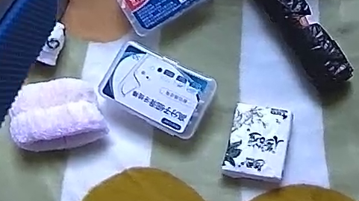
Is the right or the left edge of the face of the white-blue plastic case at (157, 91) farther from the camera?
The left edge

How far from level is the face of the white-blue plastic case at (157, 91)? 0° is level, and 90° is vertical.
7°

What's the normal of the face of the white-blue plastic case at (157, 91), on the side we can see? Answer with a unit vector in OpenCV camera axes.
(-0.11, -0.11, -0.99)

